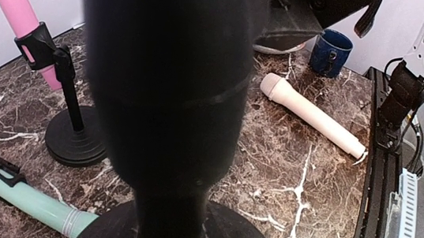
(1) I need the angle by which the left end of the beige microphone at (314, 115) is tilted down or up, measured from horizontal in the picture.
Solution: 37 degrees up
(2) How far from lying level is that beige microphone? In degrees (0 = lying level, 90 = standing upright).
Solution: 4 degrees
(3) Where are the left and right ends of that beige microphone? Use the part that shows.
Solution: (263, 78) and (363, 153)
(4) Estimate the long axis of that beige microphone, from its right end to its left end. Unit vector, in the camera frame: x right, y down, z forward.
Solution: x=-0.73, y=-0.62, z=0.29
